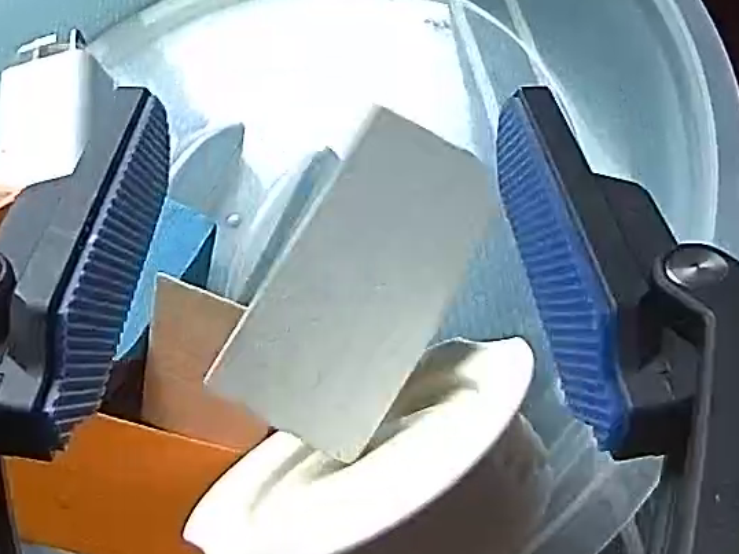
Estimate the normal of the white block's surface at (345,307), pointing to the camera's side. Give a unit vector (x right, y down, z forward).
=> x=0.23, y=0.13, z=-0.97
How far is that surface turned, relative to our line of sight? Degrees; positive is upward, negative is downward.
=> -10
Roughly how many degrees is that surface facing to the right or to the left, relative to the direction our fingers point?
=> 13° right
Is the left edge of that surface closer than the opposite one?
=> yes
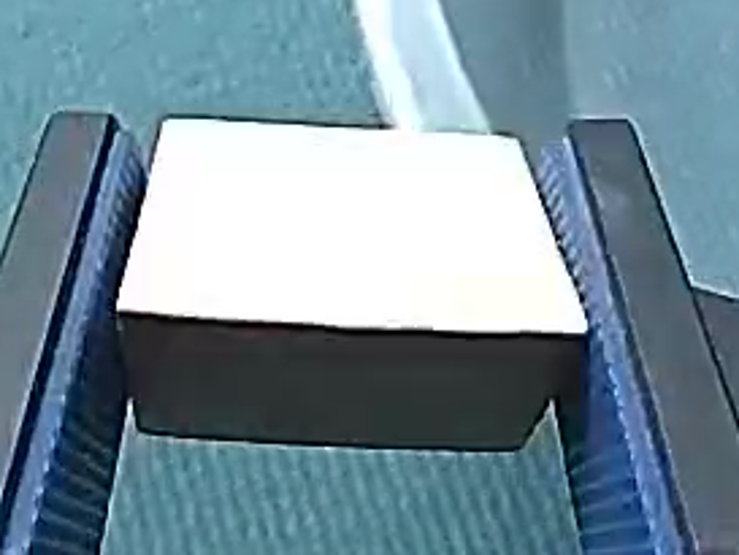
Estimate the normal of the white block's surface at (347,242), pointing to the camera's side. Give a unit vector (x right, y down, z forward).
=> x=0.03, y=-0.80, z=-0.60
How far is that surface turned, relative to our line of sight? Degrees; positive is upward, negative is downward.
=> 55
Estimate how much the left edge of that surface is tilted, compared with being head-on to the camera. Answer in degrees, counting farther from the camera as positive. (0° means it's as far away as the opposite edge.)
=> -2
